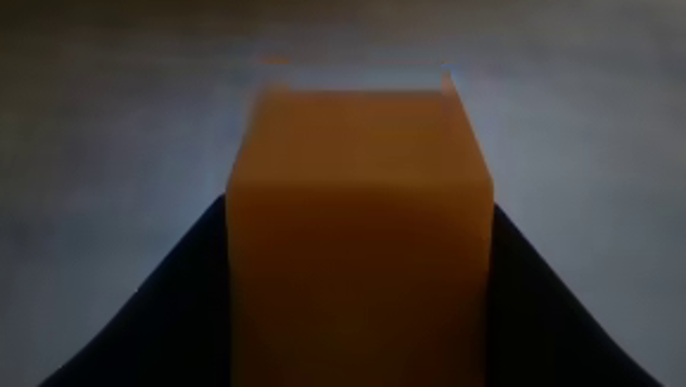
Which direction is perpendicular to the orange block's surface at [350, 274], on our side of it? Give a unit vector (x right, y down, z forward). [0.04, 0.38, -0.92]
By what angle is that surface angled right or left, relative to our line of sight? 3° right.
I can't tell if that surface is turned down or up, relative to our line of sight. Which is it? Down.
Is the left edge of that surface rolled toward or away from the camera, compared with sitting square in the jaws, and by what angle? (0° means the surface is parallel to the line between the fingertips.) 6° toward the camera.
